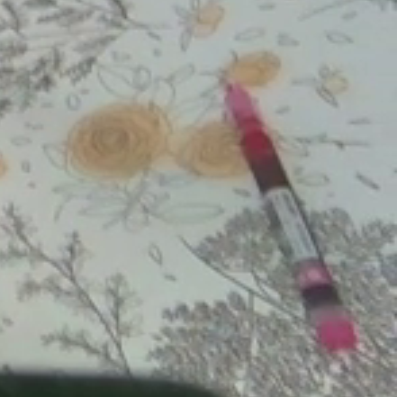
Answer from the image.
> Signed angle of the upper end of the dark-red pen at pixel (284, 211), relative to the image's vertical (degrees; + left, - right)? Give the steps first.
Ends: upper (230, 82); lower (344, 351)
Result: 23
